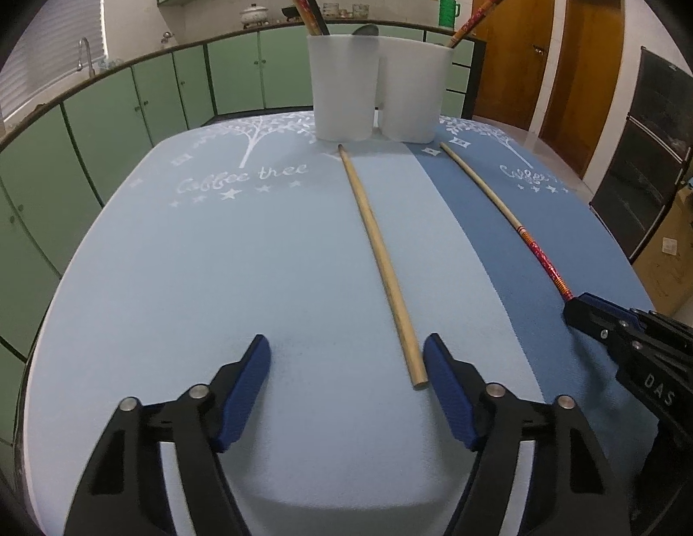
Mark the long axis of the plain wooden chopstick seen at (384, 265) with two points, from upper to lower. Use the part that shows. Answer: (340, 144) and (422, 387)
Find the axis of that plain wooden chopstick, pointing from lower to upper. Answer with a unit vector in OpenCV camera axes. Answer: [-0.17, -0.76, 0.63]
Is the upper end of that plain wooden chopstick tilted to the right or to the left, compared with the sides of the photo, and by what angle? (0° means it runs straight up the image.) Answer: 19 degrees to the left
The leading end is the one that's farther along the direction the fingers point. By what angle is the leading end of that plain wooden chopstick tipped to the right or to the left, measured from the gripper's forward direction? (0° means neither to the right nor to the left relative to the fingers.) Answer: 11 degrees to the left
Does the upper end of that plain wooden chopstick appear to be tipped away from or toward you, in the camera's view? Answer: away from me
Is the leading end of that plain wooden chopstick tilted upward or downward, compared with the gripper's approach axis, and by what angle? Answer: 35 degrees upward
